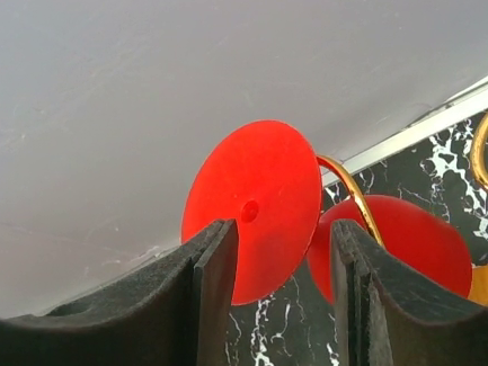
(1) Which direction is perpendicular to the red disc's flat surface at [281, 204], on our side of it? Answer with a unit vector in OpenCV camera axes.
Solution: [-0.68, -0.28, -0.68]
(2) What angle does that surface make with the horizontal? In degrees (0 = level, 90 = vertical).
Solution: 6 deg
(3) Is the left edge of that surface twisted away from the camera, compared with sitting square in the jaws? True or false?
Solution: True
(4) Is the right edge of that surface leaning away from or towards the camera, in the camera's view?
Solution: Towards
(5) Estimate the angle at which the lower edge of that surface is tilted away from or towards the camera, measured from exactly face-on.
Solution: Towards by 18 deg
